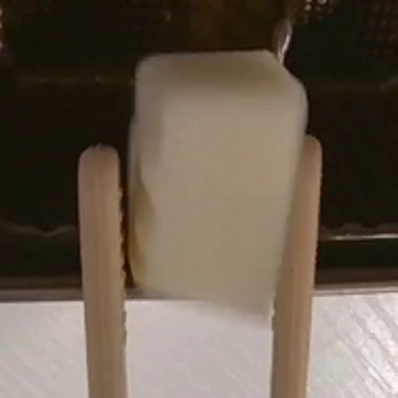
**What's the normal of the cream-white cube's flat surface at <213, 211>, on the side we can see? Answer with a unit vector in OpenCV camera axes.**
(0.00, 0.42, -0.91)

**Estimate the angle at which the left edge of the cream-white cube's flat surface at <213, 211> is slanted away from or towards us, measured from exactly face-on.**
1° towards

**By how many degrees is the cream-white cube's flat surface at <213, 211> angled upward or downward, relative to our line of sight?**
25° down

